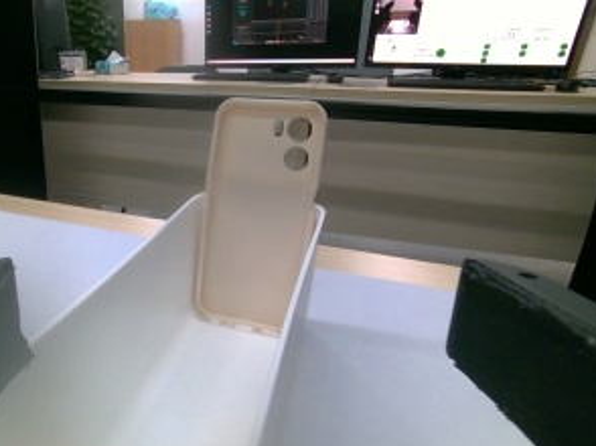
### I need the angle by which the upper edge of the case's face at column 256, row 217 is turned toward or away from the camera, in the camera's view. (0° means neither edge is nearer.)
toward the camera by 1°

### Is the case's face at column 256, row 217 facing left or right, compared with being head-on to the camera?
left

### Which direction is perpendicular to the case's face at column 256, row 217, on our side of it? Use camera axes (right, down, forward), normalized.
[-0.08, 0.04, -1.00]

